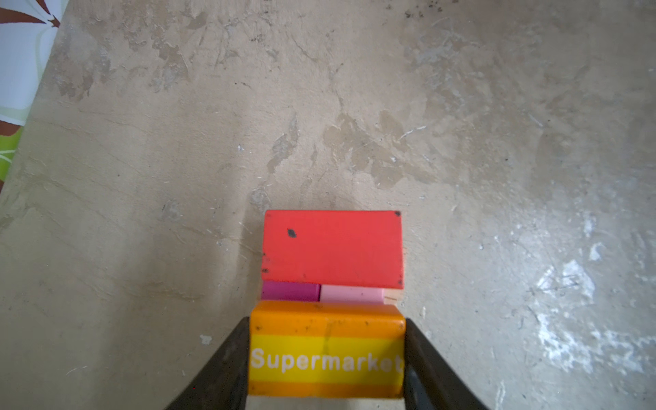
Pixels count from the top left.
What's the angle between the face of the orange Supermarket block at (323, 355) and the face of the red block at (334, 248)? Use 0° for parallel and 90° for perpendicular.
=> 11 deg
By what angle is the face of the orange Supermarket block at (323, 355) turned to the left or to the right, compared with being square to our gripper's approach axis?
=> to the left by 1 deg
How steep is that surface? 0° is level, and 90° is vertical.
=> 11 deg
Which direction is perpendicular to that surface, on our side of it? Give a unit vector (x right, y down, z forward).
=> [0.00, -0.11, -0.99]
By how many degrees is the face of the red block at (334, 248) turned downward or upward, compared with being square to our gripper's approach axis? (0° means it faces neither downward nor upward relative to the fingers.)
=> upward by 38 deg
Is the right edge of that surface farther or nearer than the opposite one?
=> nearer
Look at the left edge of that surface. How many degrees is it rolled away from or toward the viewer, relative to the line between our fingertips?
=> away from the viewer by 11 deg
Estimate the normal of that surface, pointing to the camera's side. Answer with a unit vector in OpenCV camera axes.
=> [-0.17, -0.19, -0.97]
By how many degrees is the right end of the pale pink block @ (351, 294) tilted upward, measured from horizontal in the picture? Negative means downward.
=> -3
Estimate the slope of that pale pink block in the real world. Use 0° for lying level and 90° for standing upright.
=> 9 deg
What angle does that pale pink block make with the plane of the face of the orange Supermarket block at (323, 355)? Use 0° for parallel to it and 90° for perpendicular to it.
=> 1 deg
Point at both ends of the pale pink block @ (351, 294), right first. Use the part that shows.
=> (383, 296) and (319, 292)
